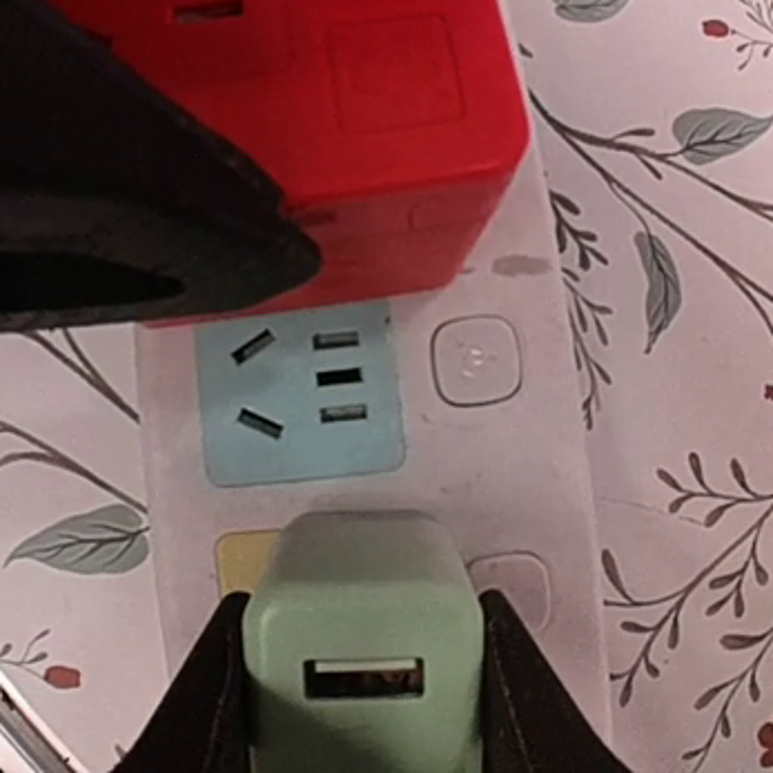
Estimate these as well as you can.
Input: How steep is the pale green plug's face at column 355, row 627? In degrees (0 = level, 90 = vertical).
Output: 7°
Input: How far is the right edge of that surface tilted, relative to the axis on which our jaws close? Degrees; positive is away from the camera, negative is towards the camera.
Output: 0
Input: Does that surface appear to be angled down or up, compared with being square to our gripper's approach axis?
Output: Up
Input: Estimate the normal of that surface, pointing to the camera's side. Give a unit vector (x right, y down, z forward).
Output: (0.03, 0.06, -1.00)
